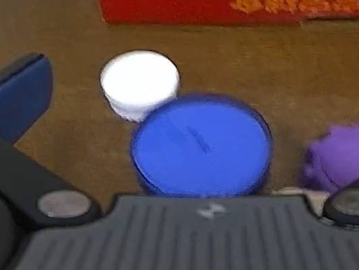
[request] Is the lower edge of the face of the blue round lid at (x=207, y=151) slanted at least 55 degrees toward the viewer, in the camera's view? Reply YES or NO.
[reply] NO
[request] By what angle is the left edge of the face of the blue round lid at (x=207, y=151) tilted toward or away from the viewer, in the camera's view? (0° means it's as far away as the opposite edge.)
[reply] 1 degree away.
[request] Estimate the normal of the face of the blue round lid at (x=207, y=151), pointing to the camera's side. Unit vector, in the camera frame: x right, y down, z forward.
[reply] x=-0.05, y=-0.60, z=-0.80
